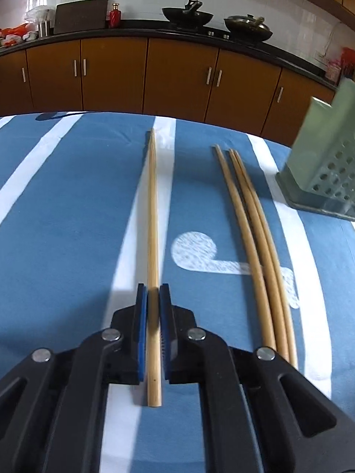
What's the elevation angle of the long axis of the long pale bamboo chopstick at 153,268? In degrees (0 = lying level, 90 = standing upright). 1 deg.
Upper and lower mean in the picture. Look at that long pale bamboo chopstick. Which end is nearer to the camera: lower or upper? Lower.
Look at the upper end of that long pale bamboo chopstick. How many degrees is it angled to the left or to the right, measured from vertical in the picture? 0 deg.
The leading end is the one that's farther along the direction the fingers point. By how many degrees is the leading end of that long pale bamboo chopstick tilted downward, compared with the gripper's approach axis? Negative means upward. -37
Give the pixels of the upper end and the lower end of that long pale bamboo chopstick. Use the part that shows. 151,129 and 154,406
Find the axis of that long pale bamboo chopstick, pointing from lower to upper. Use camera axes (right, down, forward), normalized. [-0.07, -0.79, 0.60]
